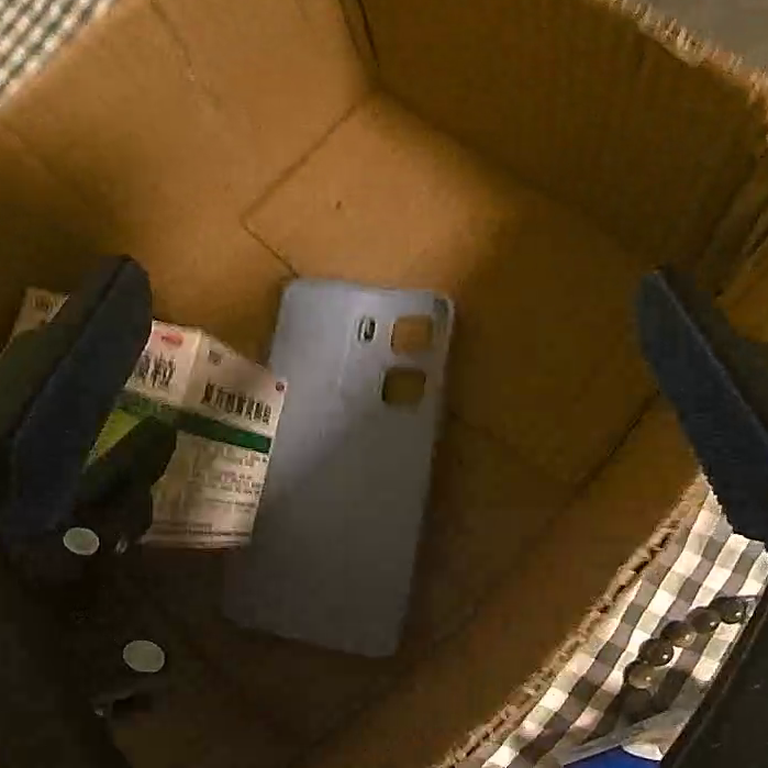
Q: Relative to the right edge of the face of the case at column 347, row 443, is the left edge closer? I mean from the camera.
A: no
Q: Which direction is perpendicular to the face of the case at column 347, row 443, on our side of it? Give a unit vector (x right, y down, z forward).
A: x=-0.11, y=-0.21, z=-0.97
